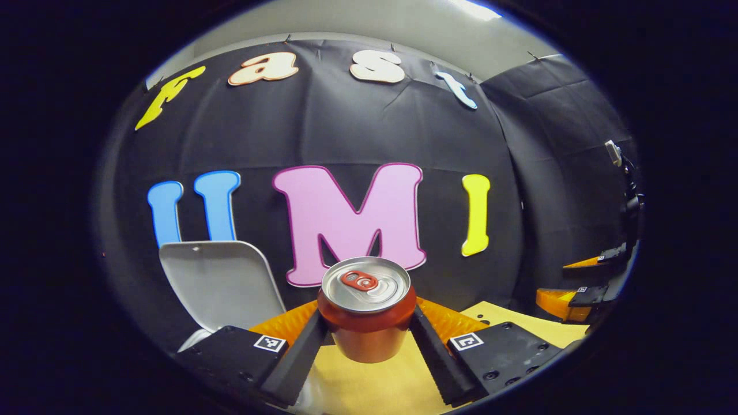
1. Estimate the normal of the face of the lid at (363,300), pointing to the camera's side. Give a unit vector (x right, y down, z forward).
[-0.02, -0.86, -0.50]
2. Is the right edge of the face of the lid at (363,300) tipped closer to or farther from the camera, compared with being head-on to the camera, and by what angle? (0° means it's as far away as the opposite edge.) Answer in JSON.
{"direction": "closer", "degrees": 3}
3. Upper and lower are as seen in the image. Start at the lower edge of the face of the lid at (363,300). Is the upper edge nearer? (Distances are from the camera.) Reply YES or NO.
NO
